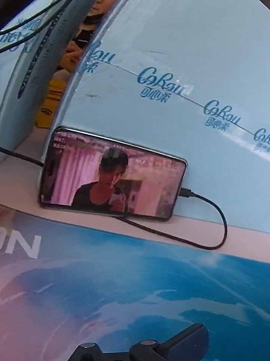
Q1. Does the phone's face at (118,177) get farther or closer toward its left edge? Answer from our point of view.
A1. closer

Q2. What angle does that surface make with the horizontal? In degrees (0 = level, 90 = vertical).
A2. 76°

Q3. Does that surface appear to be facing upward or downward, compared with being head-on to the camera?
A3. downward

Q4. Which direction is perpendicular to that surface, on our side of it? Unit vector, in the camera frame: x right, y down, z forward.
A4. x=0.33, y=0.20, z=-0.92

